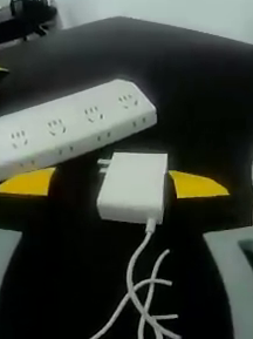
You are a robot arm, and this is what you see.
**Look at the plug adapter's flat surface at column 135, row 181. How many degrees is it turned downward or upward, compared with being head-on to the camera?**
39 deg up.

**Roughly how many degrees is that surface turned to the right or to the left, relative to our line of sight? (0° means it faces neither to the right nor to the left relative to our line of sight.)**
5 deg left.

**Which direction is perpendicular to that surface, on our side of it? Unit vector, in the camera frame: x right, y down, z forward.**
(-0.09, -0.67, -0.74)

